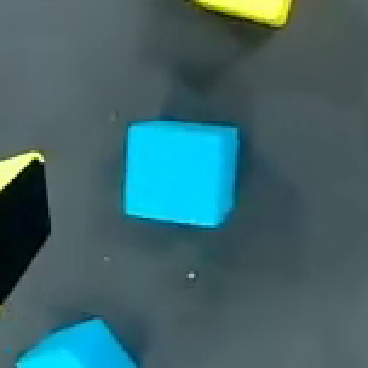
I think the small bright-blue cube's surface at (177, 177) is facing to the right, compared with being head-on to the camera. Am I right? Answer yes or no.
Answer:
no
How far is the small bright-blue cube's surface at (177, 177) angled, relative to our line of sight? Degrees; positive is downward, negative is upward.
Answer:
10
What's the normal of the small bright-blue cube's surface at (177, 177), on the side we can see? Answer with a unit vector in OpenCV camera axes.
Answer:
[-0.25, 0.17, -0.95]
